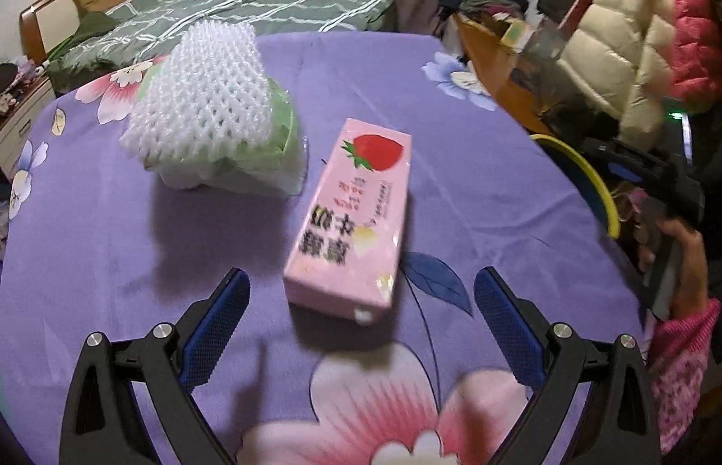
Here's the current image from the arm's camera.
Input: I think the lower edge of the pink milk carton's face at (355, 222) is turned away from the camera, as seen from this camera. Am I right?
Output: nope
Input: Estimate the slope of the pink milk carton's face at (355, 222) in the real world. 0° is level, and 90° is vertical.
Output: 2°
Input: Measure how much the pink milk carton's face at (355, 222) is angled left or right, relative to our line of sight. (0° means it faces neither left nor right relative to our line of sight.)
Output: 11° right
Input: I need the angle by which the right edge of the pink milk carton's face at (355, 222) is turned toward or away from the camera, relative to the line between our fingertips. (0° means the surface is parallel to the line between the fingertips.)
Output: 9° away
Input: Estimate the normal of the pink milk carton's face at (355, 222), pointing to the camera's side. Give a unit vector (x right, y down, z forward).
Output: [0.18, -0.49, -0.86]
